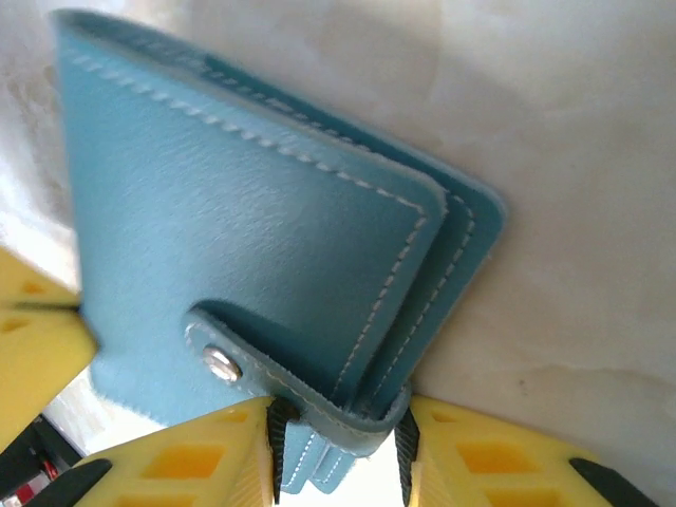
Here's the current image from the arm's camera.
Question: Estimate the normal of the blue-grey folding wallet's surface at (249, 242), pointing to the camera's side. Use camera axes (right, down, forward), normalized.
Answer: [-0.35, 0.46, -0.82]

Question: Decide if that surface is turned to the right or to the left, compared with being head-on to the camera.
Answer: left

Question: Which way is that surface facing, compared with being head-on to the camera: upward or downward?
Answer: down

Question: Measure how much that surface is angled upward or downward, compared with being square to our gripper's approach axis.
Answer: down by 4°

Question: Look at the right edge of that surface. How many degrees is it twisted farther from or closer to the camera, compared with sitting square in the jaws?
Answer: closer by 21°

